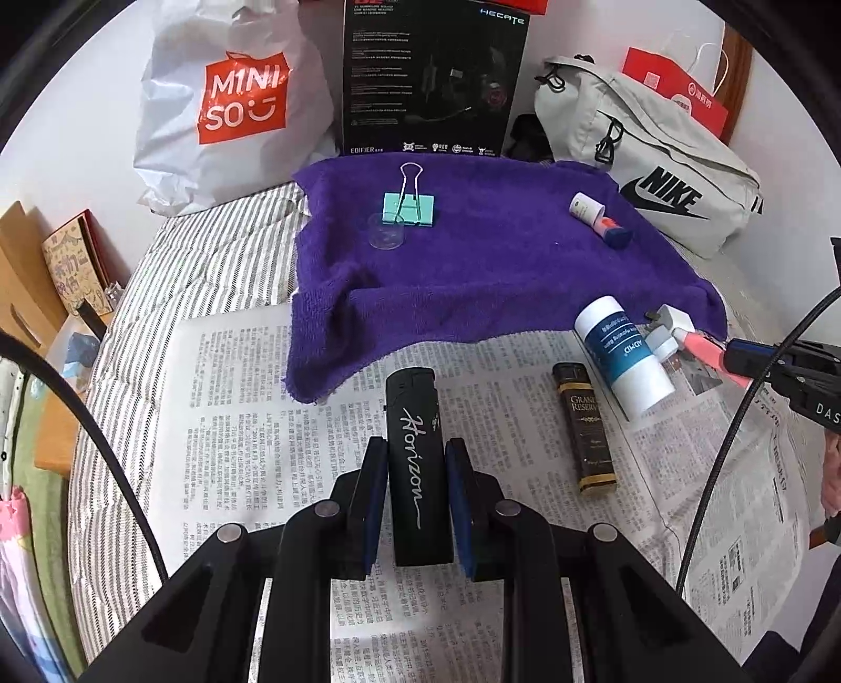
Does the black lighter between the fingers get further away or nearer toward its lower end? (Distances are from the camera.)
Nearer.
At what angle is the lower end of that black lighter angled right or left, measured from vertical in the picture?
Right by 6°.
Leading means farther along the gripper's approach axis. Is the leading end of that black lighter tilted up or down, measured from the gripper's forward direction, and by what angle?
Up by 43°.
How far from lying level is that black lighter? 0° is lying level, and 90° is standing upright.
2°.
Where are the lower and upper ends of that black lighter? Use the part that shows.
(427,566) and (407,367)
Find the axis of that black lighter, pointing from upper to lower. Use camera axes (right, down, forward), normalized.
x=0.10, y=0.80, z=-0.59
